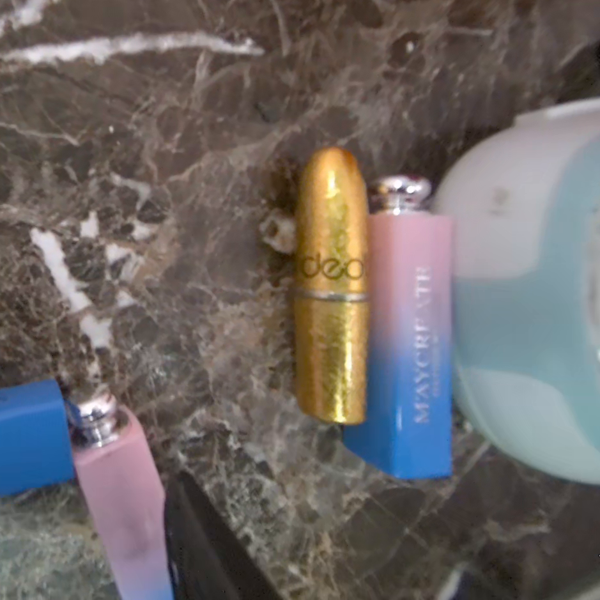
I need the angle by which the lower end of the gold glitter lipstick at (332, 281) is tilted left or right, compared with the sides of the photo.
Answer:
Left by 3°.
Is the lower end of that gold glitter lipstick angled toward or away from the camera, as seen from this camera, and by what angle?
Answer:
Away by 4°.
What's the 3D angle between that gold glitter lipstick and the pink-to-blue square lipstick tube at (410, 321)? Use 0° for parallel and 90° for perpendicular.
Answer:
4°.
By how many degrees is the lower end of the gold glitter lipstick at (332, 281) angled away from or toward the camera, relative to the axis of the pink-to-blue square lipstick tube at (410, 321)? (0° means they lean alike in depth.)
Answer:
Toward by 3°.
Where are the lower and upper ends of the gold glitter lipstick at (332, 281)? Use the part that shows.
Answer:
(324, 420) and (339, 147)
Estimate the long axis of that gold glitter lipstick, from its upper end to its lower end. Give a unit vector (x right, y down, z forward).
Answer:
(-0.09, 0.99, 0.10)
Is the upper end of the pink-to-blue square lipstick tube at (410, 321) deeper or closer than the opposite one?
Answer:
Closer.
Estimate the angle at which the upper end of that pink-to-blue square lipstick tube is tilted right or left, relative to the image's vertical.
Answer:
Left by 1°.
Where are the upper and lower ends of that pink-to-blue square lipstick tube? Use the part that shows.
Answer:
(408, 175) and (412, 482)
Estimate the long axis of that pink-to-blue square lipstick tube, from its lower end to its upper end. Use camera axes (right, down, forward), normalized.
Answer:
(0.03, -0.99, -0.14)
